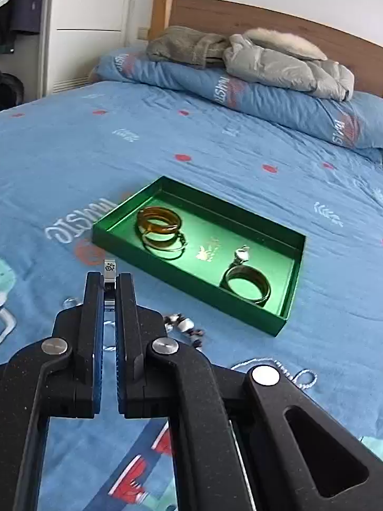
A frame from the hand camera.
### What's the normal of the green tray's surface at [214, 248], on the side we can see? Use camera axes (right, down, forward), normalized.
(0.24, -0.74, -0.63)

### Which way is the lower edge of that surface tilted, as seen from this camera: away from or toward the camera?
toward

